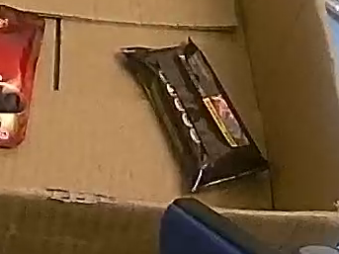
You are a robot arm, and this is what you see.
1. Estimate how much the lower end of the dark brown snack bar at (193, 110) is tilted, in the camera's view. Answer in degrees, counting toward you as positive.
31
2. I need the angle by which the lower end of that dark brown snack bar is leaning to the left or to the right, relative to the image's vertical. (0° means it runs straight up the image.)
Right by 30°
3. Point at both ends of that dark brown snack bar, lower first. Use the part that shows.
(237, 189) and (147, 32)
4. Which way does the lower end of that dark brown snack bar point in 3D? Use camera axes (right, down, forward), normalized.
[0.42, 0.75, -0.51]
